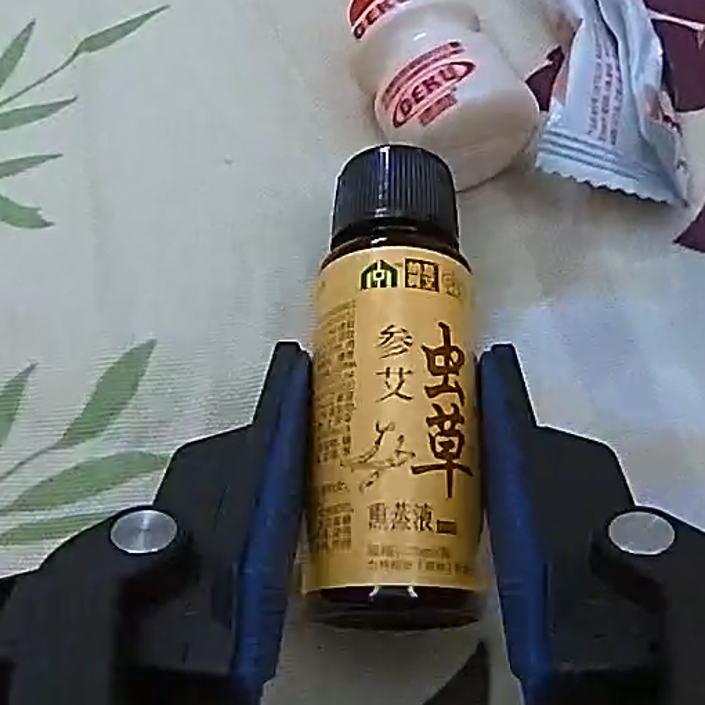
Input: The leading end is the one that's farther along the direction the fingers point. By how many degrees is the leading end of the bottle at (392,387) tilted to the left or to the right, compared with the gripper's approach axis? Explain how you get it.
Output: Ends: upper (395,144); lower (389,628)
Axis, lower to upper (right, down, forward): x=0.04, y=-0.88, z=0.48
Fingers: x=0.04, y=-0.47, z=0.88
Result: To the right by 1 degree.
